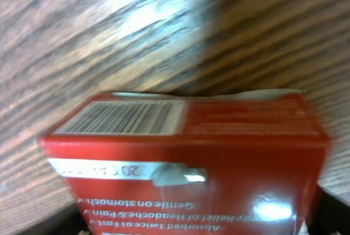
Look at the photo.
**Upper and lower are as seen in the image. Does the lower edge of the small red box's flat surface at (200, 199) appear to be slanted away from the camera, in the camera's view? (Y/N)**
Y

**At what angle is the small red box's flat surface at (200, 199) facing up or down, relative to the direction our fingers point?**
down by 5°

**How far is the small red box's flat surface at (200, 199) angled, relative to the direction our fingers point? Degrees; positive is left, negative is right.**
3

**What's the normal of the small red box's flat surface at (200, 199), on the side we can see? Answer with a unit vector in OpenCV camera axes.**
[-0.18, 0.50, -0.85]

